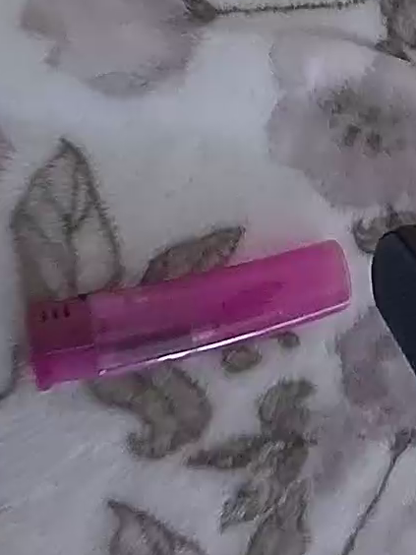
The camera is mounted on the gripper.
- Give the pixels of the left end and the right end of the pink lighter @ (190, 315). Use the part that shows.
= (29, 352) and (347, 266)
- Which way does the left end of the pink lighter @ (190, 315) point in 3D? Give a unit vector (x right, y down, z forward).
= [-0.92, 0.24, -0.31]
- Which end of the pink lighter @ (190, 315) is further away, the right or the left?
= the right end
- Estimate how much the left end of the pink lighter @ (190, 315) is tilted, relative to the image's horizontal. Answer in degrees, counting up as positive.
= -15
